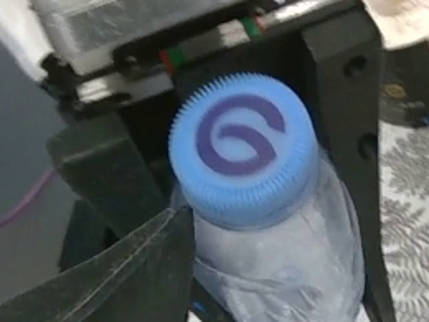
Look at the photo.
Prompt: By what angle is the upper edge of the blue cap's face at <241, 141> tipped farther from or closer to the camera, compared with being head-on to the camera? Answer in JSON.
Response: {"direction": "farther", "degrees": 20}

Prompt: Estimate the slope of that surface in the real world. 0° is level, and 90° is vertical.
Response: 20 degrees

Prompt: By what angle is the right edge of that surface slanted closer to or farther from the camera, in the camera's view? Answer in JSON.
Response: {"direction": "closer", "degrees": 10}

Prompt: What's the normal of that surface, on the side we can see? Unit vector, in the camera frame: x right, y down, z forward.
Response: [-0.21, -0.30, -0.93]

